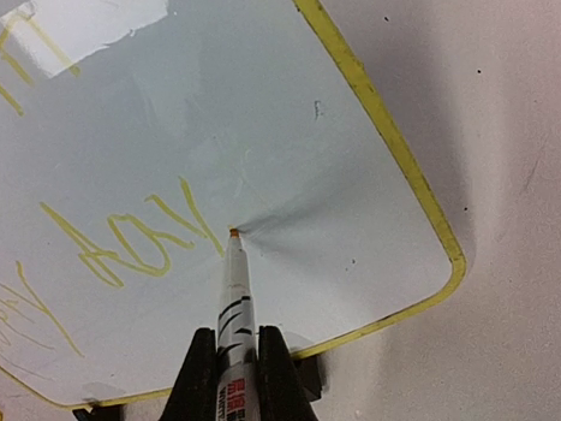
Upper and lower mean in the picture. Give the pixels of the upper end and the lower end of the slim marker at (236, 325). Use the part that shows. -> (237, 230) and (236, 420)
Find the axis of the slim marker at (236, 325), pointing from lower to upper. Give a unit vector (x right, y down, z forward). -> x=-0.10, y=-0.36, z=0.93
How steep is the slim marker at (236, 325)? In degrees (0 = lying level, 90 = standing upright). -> 31°
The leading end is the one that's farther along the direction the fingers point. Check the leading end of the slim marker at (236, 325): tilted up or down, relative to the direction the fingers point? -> Down
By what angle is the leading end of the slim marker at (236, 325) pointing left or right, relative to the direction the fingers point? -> 0°
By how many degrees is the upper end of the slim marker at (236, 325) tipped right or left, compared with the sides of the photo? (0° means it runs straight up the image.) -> 0°
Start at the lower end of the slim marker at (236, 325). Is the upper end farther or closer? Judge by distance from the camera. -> Farther
